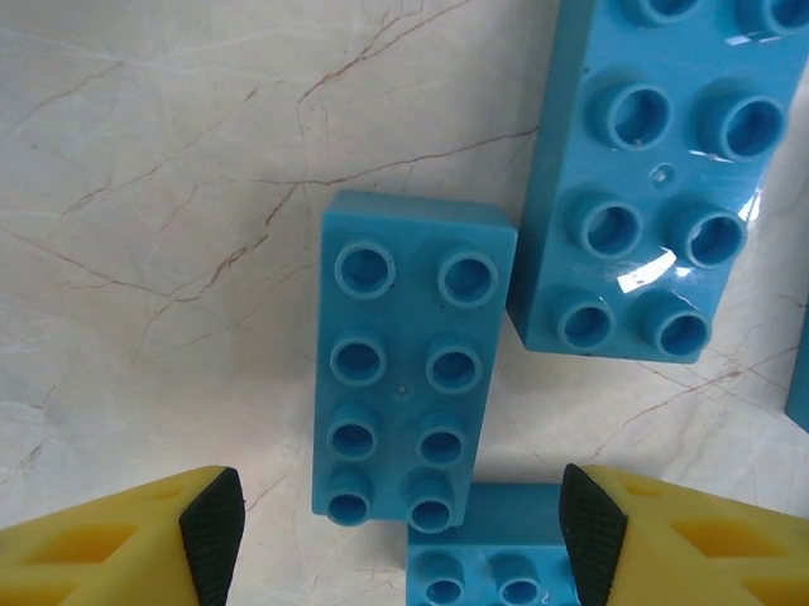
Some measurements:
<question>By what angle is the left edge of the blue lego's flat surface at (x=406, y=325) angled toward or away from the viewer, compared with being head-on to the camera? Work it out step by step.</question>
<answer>Normal (right, down, forward): x=0.00, y=0.38, z=-0.93
Result: 0 degrees</answer>
